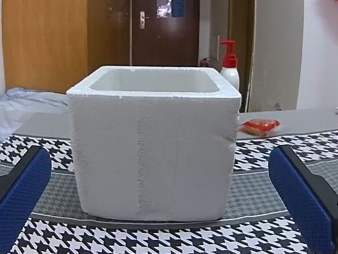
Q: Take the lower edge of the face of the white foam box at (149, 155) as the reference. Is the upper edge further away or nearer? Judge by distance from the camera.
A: Nearer.
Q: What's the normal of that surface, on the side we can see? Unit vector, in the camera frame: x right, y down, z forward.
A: (0.01, 0.39, -0.92)
